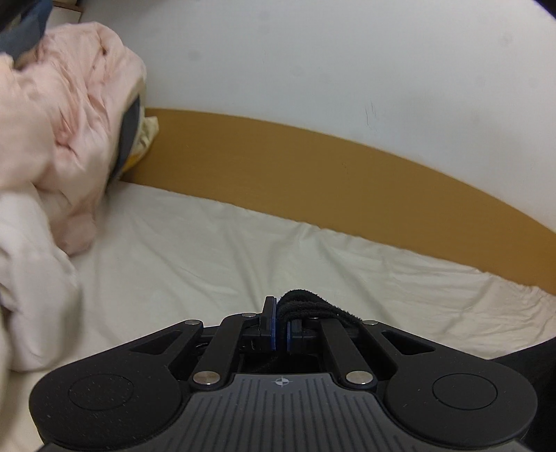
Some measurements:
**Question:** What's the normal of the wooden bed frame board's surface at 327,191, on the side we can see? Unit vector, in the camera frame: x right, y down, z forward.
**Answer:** (-0.19, 0.23, -0.96)

